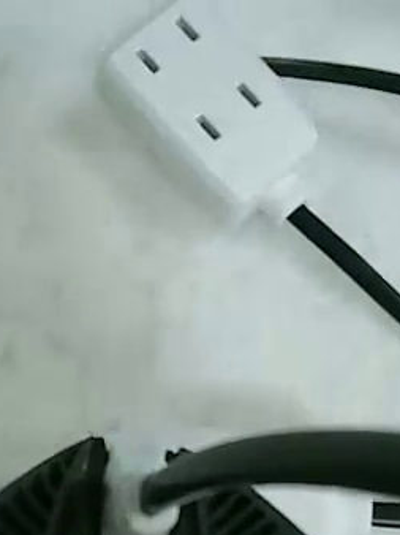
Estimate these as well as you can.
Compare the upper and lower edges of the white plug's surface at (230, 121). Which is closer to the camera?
The lower edge

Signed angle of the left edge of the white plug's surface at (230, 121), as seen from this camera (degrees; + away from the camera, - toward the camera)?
-4

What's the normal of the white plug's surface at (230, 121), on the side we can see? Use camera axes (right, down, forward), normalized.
x=0.04, y=-0.18, z=-0.98

